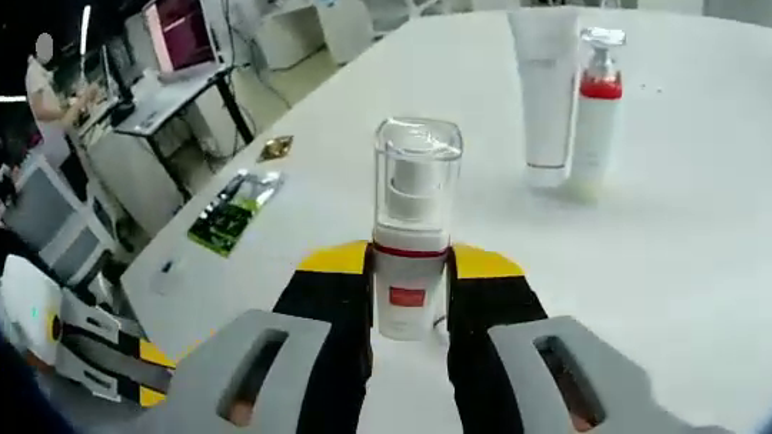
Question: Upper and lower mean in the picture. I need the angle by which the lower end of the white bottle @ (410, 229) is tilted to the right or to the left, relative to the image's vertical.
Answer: 3° left

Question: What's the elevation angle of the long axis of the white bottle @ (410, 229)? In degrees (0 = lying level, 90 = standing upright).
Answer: 65°

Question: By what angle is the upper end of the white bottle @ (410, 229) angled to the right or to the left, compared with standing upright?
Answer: 21° right

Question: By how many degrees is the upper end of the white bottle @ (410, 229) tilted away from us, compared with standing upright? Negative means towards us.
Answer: 15

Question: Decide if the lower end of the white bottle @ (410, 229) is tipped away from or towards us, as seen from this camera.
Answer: away

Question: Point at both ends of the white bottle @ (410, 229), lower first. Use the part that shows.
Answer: (403, 340) and (416, 117)

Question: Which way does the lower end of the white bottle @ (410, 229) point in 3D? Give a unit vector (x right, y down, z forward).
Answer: (-0.02, 0.86, 0.50)

